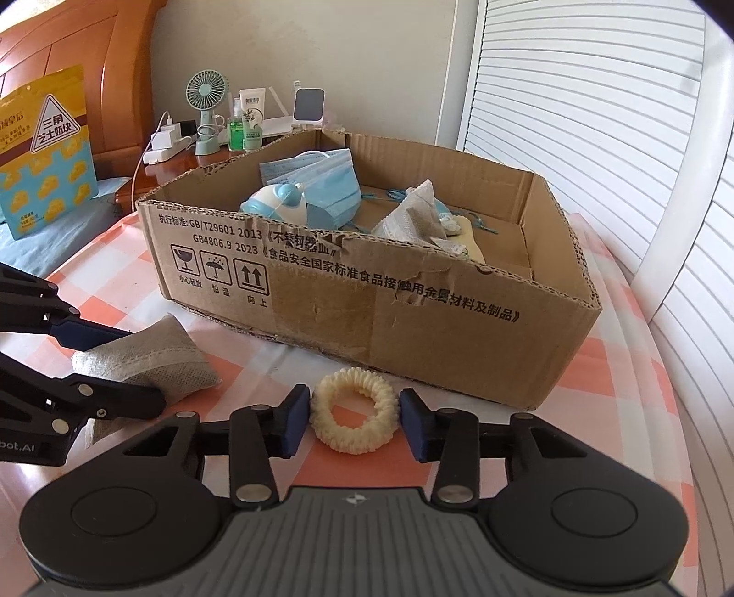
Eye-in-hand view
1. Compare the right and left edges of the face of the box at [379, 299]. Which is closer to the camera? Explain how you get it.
Normal (right, down, forward): x=-0.31, y=0.57, z=-0.76
Result: Right
